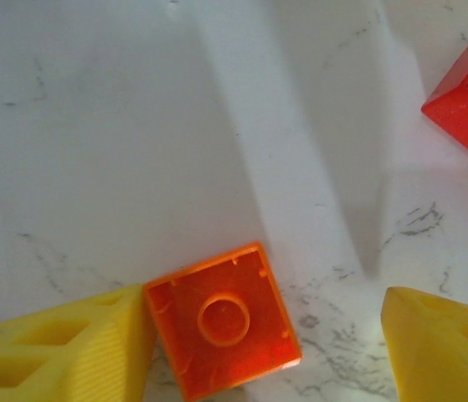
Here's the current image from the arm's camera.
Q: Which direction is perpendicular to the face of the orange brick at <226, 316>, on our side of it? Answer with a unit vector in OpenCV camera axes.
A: x=-0.14, y=-0.18, z=-0.97
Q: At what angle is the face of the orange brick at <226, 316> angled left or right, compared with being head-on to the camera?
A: 9 deg left
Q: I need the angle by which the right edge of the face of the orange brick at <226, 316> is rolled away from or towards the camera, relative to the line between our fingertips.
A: 1 deg towards
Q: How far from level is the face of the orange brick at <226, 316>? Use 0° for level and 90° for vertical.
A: 11 deg
